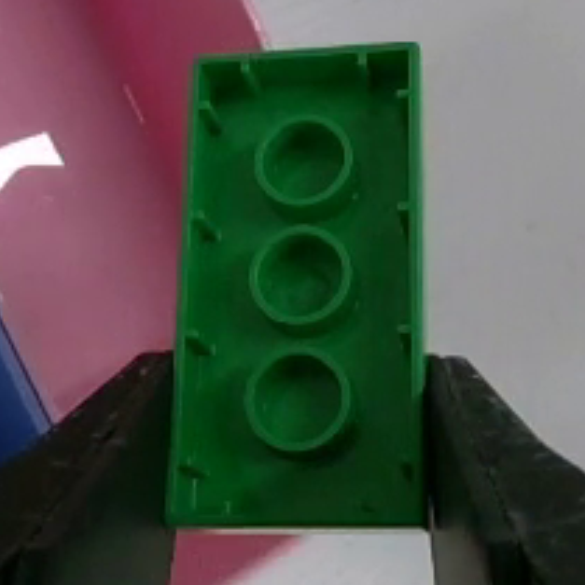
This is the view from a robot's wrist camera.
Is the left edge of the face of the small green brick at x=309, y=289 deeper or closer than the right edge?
deeper

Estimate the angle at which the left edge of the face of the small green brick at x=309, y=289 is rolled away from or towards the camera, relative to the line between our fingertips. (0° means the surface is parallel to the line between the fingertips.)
away from the camera by 8 deg

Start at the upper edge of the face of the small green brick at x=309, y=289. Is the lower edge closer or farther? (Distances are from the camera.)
closer

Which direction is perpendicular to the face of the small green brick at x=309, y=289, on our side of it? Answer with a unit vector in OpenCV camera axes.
[-0.18, -0.30, -0.94]

